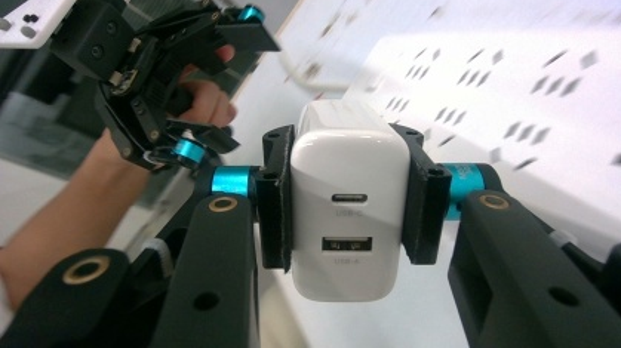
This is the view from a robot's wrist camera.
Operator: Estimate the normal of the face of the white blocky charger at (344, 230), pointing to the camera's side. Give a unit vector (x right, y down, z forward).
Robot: x=-0.04, y=0.31, z=-0.95
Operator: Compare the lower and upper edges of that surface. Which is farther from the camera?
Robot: the lower edge
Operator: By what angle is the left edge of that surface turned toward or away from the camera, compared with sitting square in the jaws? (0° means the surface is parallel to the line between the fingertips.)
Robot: 2 deg away from the camera
